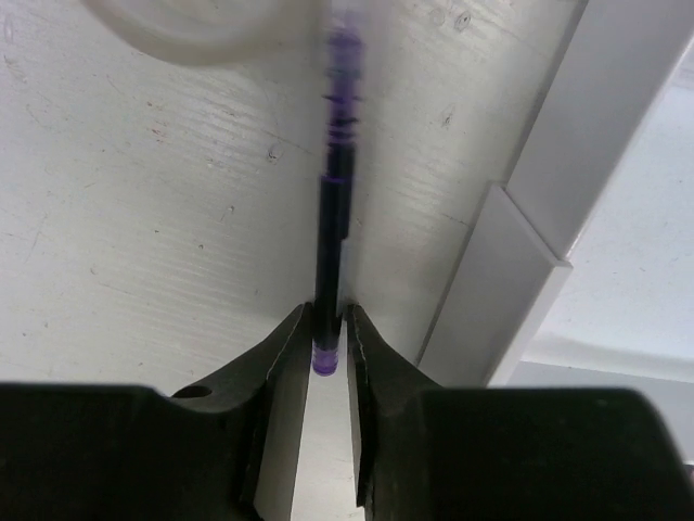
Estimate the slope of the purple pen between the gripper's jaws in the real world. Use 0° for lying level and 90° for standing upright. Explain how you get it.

Ends: upper (352, 12); lower (320, 375)
Axis, lower to upper (right, down, forward): [0.10, -0.84, -0.53]
Up: [0.01, 0.55, -0.83]
Result: 1°

